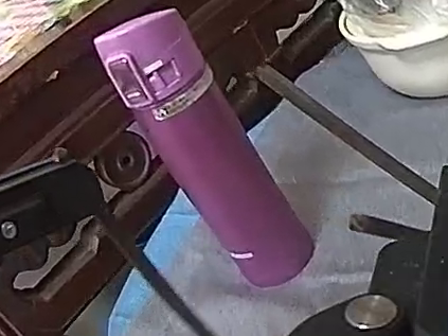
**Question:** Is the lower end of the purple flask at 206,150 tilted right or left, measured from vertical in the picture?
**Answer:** right

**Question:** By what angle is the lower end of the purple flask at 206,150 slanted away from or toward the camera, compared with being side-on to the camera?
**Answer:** away by 29°

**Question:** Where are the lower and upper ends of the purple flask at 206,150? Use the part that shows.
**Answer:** 289,279 and 133,15

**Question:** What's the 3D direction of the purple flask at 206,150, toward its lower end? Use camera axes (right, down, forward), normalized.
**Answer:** (0.45, 0.75, 0.49)

